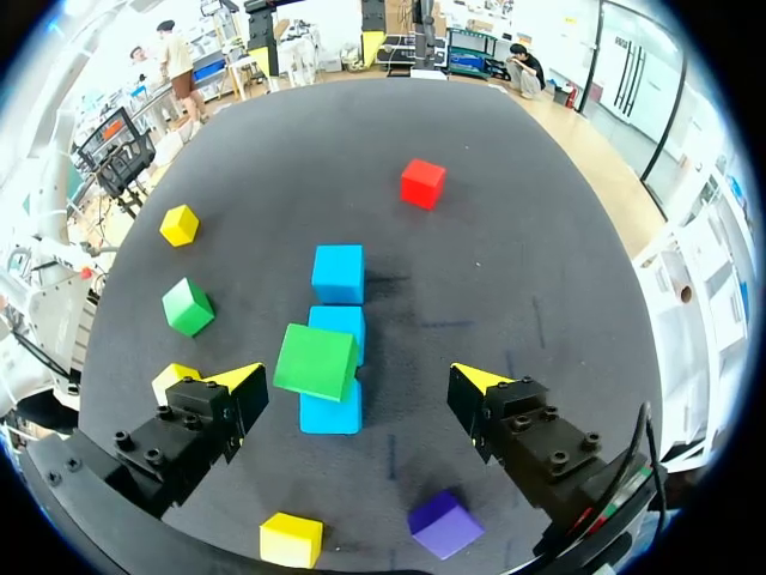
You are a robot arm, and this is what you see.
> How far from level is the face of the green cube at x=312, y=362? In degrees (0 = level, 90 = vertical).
2°.
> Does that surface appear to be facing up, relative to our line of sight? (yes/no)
Yes.
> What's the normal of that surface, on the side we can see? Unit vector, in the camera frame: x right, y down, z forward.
(0.01, -0.43, -0.90)
